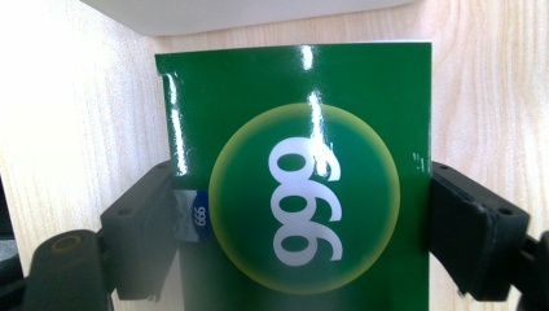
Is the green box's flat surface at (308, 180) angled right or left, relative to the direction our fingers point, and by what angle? Left by 2°.
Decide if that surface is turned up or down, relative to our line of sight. Down.
